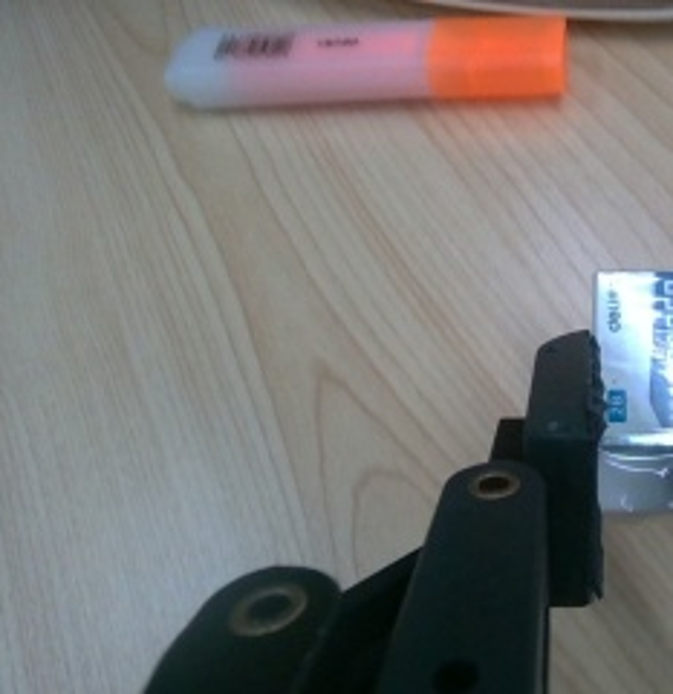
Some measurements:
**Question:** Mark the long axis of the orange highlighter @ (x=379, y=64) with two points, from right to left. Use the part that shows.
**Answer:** (x=566, y=59) and (x=162, y=70)

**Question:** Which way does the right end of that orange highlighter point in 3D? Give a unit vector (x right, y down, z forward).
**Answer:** [0.91, -0.01, -0.41]

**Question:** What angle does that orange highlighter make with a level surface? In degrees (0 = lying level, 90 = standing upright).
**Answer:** 0°

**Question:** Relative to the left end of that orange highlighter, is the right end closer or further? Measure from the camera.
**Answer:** closer

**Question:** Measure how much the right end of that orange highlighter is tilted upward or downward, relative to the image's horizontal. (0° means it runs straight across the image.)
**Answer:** up by 2°

